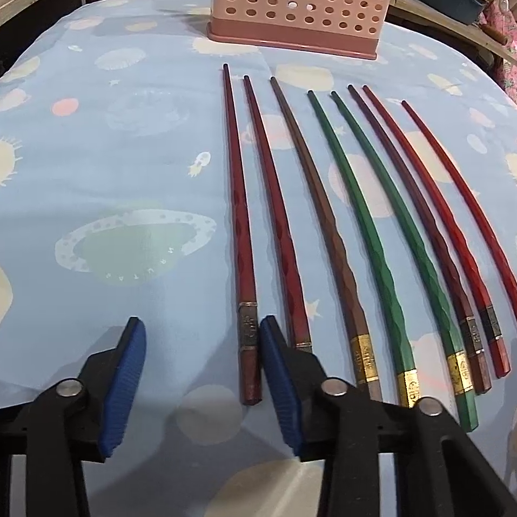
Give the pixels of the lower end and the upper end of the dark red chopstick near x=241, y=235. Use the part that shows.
x=250, y=405 and x=225, y=65
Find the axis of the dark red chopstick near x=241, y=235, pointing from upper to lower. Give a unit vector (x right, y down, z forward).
[0.08, 0.86, -0.50]
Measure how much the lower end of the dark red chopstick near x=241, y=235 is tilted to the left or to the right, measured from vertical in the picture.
4° right.
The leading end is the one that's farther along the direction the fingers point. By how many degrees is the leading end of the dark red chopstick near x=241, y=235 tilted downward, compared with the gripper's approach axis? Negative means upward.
-41
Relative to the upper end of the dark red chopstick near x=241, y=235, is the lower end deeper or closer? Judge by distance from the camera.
Closer.
